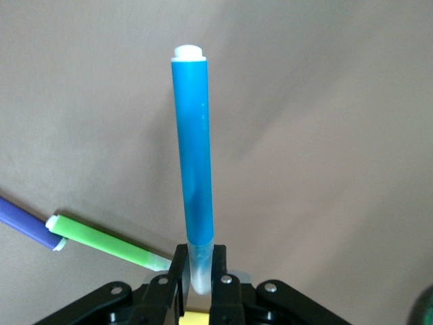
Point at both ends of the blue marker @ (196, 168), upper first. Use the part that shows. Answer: (188, 44) and (203, 294)
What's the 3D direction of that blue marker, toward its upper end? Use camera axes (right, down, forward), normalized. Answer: [-0.02, -0.90, -0.43]
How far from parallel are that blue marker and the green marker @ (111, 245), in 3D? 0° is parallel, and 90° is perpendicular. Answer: 50°
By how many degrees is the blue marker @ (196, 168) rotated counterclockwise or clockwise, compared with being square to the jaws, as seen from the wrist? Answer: Counterclockwise by 1°
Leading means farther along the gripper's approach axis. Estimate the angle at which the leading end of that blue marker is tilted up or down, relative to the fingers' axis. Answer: Down by 71°
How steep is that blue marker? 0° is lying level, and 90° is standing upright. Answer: 3°
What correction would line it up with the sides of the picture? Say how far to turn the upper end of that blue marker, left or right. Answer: Turn it right by 4°
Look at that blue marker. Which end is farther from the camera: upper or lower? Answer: Lower
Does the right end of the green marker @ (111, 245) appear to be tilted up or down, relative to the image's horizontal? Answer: Down
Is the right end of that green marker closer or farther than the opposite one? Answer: Farther
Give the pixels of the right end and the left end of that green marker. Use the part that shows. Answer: (168, 268) and (47, 219)
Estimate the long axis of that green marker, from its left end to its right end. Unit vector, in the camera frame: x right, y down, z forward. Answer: [0.77, 0.50, 0.40]
